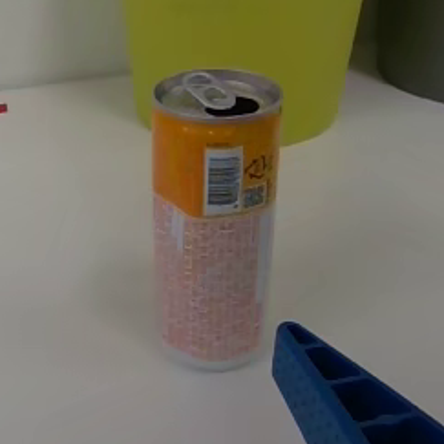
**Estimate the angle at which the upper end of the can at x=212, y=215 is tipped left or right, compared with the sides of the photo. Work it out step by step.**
Ends: upper x=215, y=70; lower x=208, y=365
Result: 1 degree right

